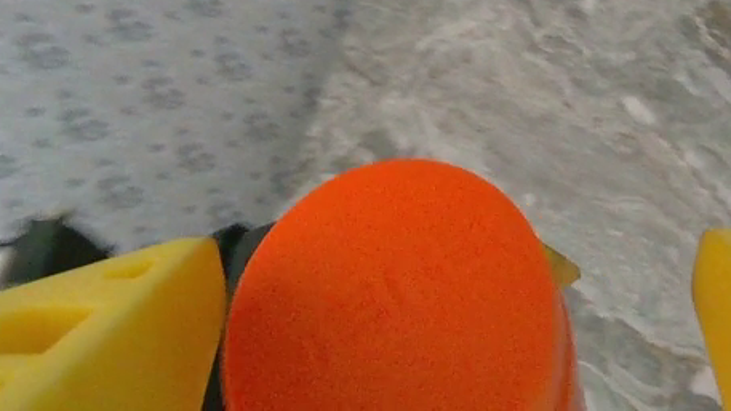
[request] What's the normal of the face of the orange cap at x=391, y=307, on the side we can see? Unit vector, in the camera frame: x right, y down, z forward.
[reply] [-0.24, -0.39, -0.89]
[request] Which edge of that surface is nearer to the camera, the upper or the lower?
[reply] lower
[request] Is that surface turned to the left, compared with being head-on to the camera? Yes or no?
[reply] yes
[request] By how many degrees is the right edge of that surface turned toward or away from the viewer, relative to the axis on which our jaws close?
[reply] 7° toward
